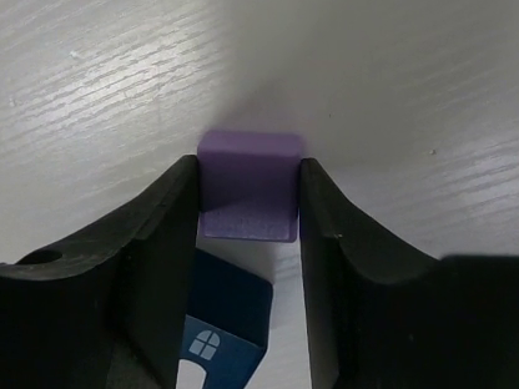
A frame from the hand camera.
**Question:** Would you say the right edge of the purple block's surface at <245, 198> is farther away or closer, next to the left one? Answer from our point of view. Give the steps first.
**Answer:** Normal (right, down, forward): x=-0.12, y=0.45, z=-0.89
Result: closer

